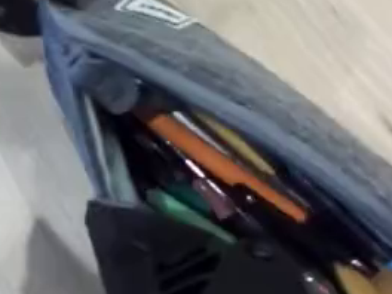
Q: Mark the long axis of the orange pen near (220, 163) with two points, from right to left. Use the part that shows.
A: (306, 219) and (143, 114)
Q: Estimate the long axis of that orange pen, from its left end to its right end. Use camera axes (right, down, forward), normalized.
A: (0.80, 0.57, -0.16)
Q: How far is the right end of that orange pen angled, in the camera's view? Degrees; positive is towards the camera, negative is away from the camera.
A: 7
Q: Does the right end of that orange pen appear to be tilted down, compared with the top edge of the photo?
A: Yes
